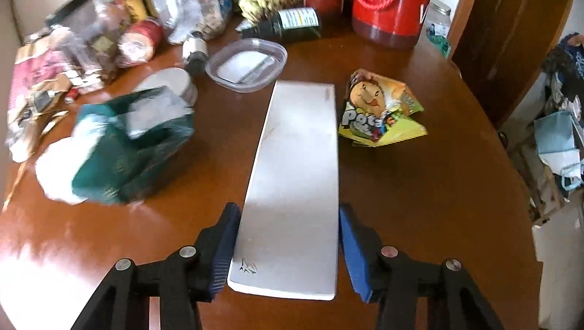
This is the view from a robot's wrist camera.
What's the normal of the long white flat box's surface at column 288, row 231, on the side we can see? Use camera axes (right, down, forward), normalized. x=-0.01, y=-0.60, z=-0.80
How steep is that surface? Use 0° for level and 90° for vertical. 8°
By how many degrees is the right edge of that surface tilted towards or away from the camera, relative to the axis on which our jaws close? 2° towards the camera
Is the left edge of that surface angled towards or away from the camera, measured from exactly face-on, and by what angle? 1° away from the camera
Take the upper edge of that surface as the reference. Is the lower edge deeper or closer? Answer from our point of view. closer
